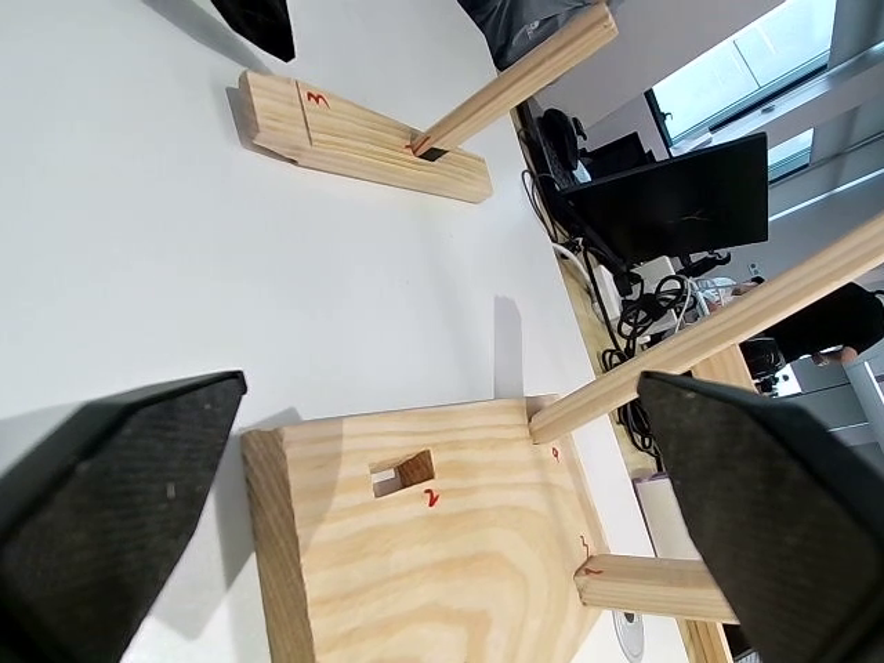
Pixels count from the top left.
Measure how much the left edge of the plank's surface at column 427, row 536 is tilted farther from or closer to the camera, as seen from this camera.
48° closer
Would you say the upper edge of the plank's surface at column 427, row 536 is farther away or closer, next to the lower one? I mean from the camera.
farther away
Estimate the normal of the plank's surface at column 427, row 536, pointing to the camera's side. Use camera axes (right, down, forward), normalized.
x=0.76, y=-0.38, z=-0.53
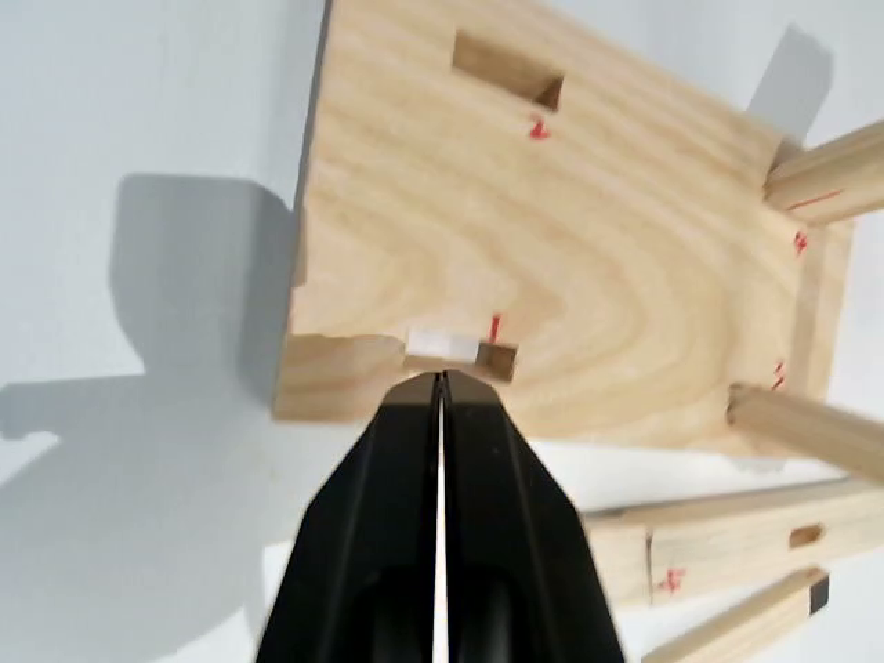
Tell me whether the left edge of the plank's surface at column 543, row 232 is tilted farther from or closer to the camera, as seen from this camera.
closer
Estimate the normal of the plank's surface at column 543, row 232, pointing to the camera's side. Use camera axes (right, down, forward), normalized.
x=0.35, y=0.01, z=-0.94
